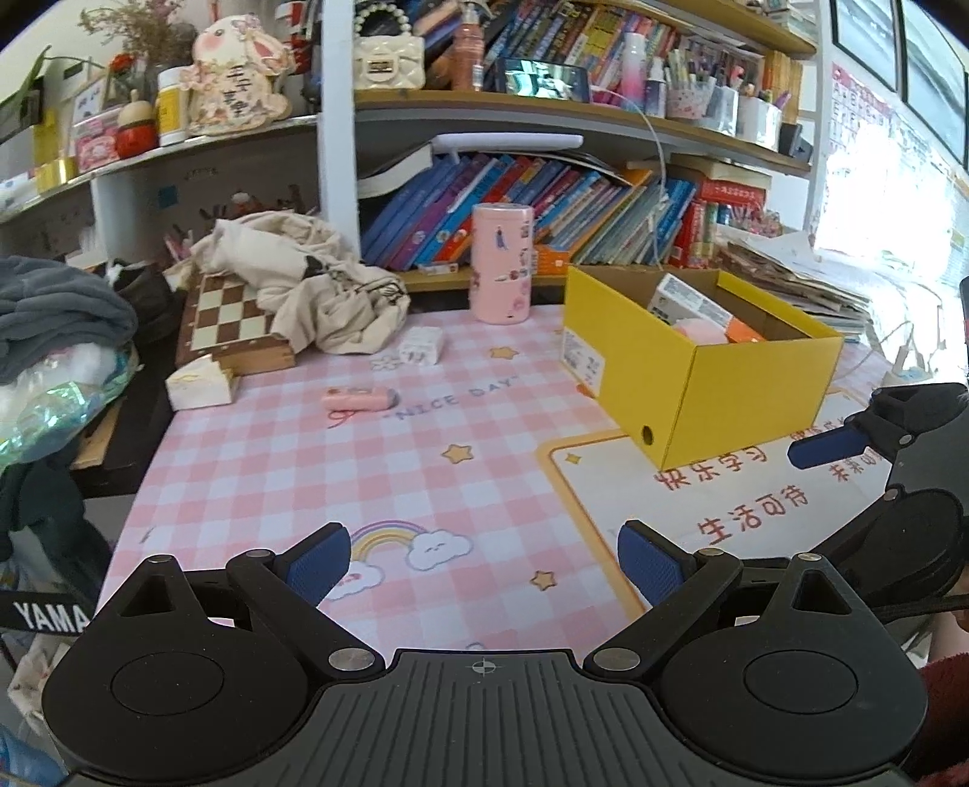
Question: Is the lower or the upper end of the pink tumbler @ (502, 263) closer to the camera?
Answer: upper

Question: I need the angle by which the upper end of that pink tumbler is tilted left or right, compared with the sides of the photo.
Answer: 2° right

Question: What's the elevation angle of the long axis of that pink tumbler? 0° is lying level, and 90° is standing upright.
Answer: 88°

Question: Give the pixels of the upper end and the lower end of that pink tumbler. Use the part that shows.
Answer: (504, 203) and (499, 324)

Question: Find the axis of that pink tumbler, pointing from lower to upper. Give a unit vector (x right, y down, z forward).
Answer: [0.02, -0.87, -0.49]

